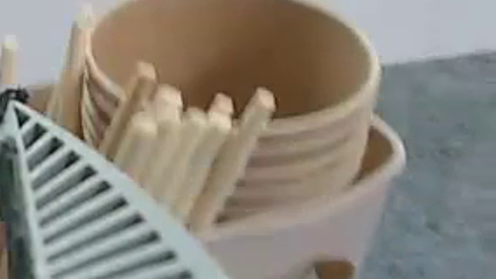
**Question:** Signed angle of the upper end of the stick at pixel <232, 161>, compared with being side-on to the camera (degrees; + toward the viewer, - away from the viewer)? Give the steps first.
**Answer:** Ends: upper <269, 92>; lower <196, 229>
Axis, lower to upper (right, down, forward): x=0.43, y=-0.81, z=-0.40
Result: 25

